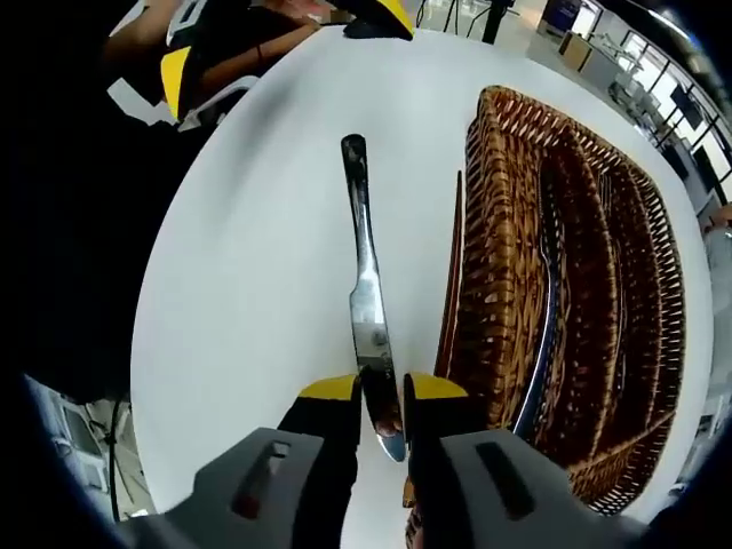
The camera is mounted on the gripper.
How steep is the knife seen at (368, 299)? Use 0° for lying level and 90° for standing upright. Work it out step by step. Ends: lower (390, 462); upper (352, 134)
Axis, upper to lower (right, down, forward): x=0.10, y=0.96, z=-0.26
Up: x=-0.04, y=-0.28, z=-0.96
Result: 1 degree.
